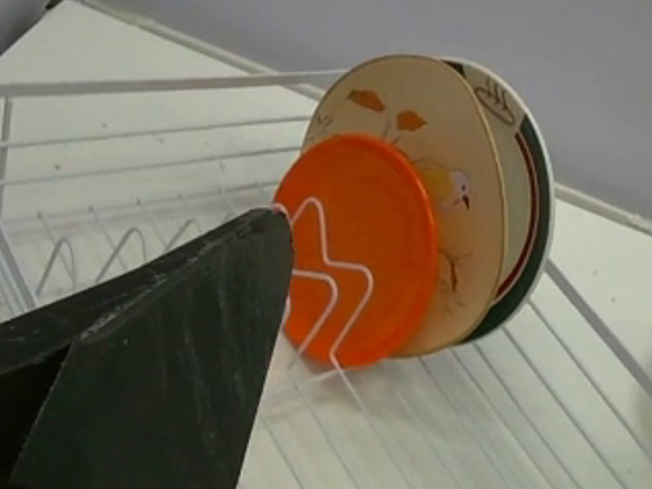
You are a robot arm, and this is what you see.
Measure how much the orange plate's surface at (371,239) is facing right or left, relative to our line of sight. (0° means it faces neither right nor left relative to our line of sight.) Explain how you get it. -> Normal (right, down, forward): [-0.66, 0.01, -0.75]
Result: left by 39 degrees
